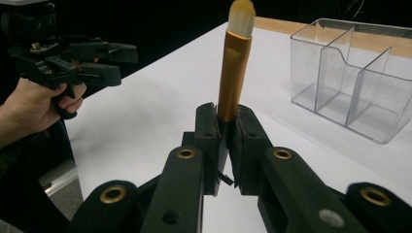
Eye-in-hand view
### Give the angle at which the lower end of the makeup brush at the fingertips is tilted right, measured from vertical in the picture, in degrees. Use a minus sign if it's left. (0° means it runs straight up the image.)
-10

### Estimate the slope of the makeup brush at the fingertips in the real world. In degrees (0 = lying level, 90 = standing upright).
69°

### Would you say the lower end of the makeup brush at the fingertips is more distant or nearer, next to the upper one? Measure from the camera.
more distant

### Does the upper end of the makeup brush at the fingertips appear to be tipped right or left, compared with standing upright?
right

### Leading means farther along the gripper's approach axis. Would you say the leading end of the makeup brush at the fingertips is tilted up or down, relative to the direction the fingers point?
down

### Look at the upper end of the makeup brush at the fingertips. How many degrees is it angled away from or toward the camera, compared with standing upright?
8° away

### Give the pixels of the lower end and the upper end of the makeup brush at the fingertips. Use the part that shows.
column 225, row 121 and column 246, row 0

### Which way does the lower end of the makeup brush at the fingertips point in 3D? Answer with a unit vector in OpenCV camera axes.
(-0.09, 0.82, 0.57)

